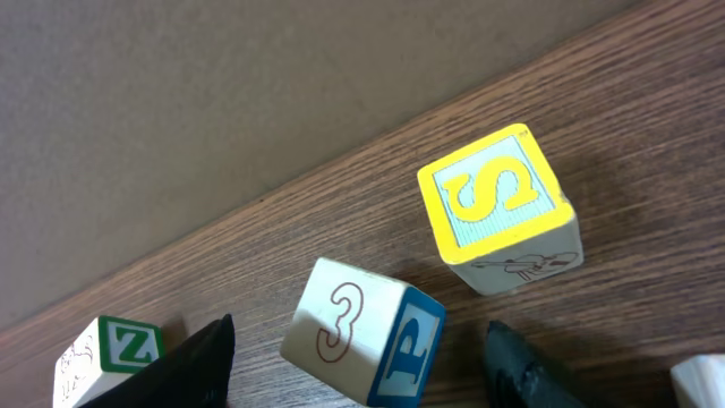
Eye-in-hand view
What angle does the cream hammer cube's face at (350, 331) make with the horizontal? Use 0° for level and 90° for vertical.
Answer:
0 degrees
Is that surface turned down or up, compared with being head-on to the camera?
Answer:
up
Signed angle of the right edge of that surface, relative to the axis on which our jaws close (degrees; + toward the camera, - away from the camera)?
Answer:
31
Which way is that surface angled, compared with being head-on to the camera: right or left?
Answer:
left
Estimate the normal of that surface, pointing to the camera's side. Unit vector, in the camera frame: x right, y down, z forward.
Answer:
x=-0.51, y=-0.43, z=-0.74
